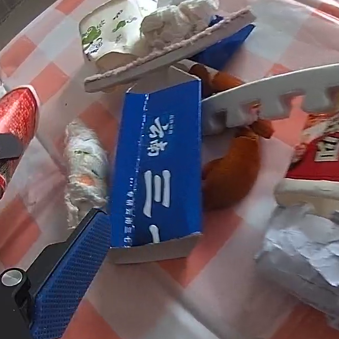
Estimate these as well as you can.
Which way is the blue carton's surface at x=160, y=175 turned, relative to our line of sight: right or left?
Left
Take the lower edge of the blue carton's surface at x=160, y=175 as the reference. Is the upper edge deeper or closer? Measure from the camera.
Deeper
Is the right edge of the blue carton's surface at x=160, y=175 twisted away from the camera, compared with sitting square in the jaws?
No
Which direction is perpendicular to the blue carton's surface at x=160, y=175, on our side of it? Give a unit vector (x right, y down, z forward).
x=-0.44, y=-0.42, z=-0.79
